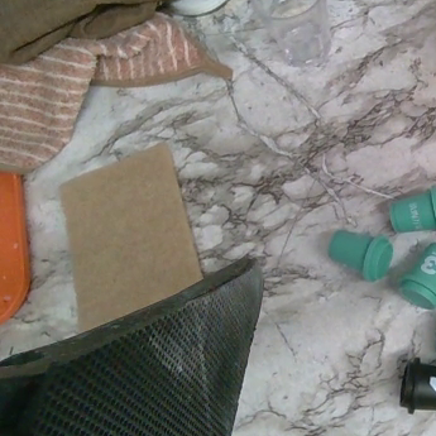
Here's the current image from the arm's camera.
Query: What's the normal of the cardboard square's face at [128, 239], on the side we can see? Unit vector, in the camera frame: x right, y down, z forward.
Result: x=-0.43, y=-0.38, z=-0.82
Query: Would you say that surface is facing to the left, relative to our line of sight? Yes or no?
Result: yes
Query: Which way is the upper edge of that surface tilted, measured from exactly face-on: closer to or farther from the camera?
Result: farther
